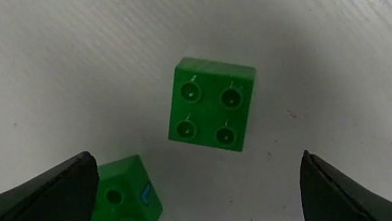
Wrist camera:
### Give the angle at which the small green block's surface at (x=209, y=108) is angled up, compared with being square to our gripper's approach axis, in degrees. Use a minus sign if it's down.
32

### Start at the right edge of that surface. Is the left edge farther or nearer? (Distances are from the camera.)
farther

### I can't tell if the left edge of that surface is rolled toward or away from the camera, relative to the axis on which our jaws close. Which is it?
away

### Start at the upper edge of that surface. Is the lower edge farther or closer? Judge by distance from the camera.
farther

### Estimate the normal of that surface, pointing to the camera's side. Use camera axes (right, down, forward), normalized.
[-0.19, 0.30, -0.93]

